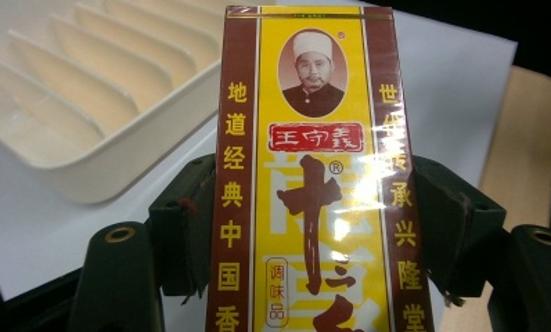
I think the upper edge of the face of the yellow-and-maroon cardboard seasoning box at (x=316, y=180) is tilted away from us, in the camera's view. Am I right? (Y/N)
Y
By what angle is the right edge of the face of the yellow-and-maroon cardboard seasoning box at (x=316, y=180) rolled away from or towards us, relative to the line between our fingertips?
away by 1°
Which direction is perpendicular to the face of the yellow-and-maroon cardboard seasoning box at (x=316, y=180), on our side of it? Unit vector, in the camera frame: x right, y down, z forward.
x=0.00, y=-0.30, z=-0.95
